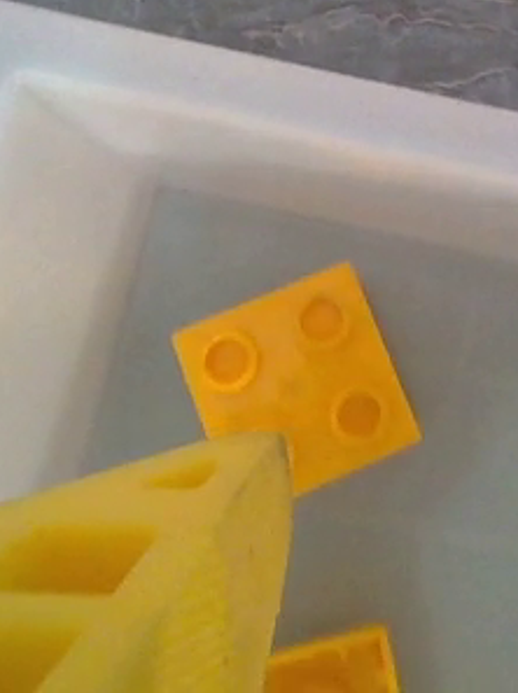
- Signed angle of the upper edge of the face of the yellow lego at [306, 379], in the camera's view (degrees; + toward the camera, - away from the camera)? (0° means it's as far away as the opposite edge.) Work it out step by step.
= Normal (right, down, forward): [-0.28, 0.05, -0.96]
Result: 5
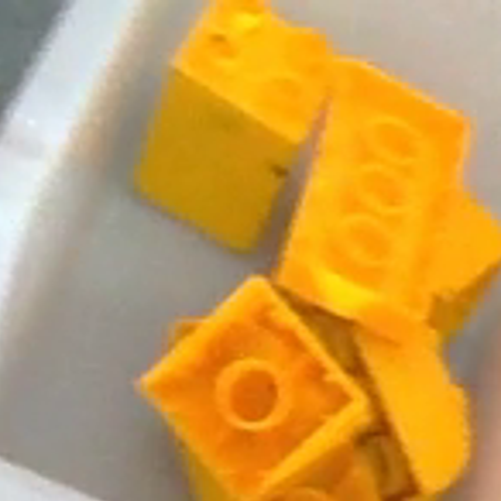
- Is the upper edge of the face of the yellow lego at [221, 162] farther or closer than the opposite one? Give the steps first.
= Normal (right, down, forward): [-0.27, 0.63, -0.73]
Result: closer
